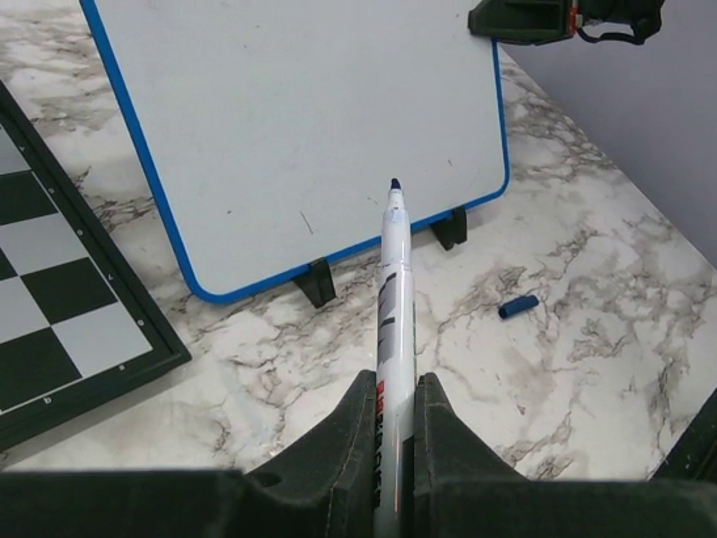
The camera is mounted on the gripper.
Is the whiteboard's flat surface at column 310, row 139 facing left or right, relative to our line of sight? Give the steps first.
Normal (right, down, forward): (0.46, 0.14, -0.88)
Result: right

